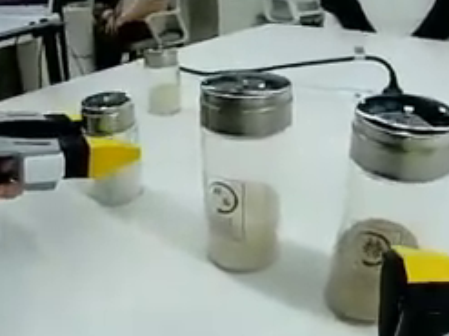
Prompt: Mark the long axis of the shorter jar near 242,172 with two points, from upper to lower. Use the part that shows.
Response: 243,73 and 238,271

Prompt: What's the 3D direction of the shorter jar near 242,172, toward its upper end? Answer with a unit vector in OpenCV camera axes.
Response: x=0.00, y=-0.89, z=-0.46

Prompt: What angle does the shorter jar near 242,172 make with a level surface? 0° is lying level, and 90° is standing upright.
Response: 88 degrees

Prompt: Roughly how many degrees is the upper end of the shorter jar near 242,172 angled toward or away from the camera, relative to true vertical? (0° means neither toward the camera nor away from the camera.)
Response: 2 degrees away

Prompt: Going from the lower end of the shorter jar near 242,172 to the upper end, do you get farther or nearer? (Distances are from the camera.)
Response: nearer

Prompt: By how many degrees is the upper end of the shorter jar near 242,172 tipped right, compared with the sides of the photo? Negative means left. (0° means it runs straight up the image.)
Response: 1

